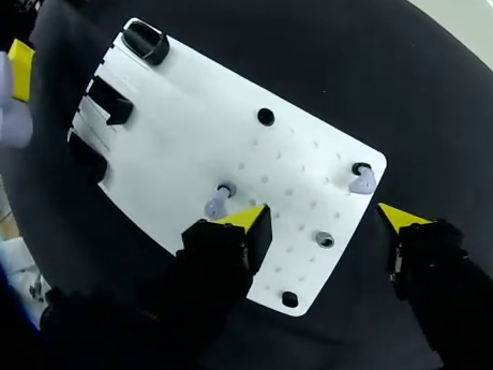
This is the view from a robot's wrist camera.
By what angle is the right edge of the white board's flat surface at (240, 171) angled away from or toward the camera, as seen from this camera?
11 deg toward the camera
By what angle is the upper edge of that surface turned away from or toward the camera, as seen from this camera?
1 deg toward the camera
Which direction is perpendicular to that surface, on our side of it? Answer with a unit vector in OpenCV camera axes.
x=-0.16, y=0.07, z=-0.98
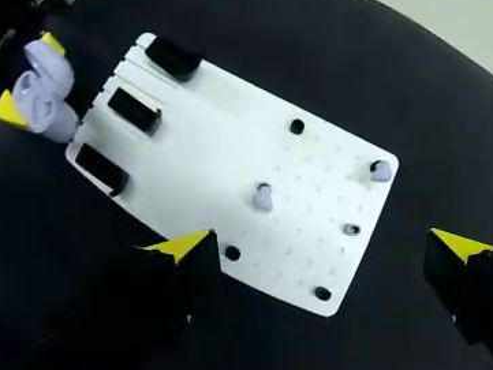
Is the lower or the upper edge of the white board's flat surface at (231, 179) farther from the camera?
The upper edge
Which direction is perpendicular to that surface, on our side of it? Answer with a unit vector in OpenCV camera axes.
x=-0.07, y=-0.13, z=-0.99
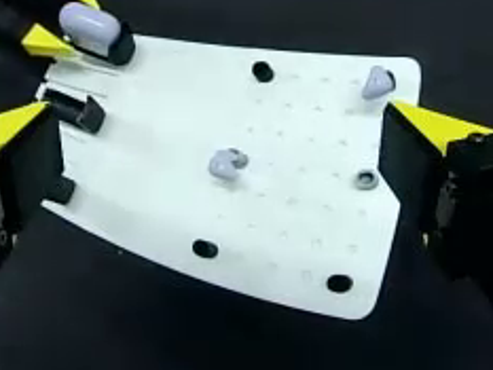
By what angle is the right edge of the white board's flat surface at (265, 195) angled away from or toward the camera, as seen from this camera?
18 deg toward the camera
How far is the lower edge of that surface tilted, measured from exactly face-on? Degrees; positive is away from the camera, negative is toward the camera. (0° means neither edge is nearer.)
-11
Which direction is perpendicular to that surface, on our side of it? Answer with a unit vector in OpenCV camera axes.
x=-0.34, y=-0.21, z=-0.91
